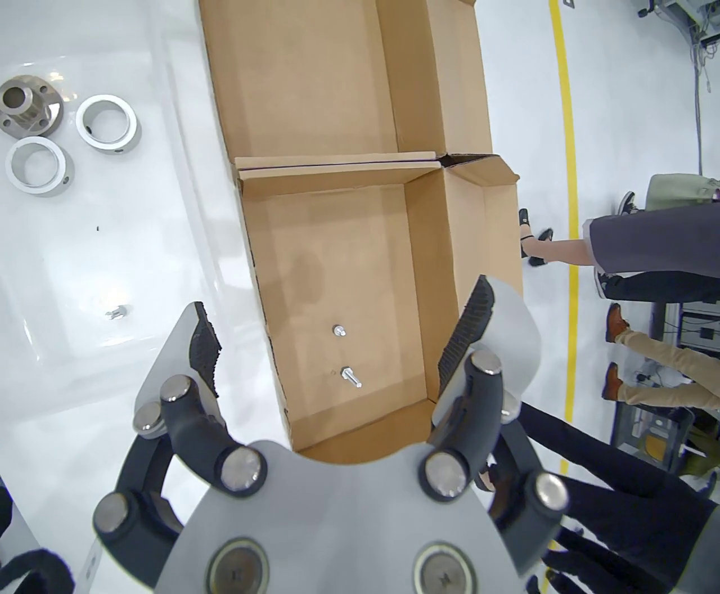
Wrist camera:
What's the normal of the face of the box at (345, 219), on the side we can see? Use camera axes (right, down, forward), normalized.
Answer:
(0.41, 0.13, -0.90)
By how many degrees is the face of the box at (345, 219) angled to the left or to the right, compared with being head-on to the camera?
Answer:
right by 21°
